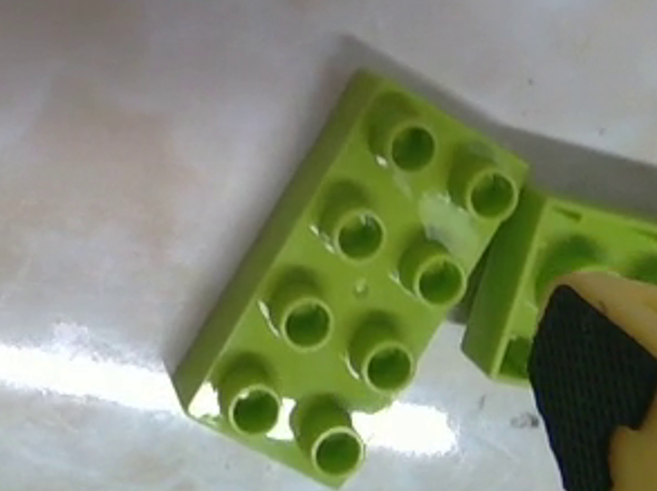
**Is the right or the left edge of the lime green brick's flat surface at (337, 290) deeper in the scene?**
right

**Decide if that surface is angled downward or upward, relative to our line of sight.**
down

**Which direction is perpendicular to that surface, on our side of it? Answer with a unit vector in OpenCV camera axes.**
(0.32, 0.32, -0.89)

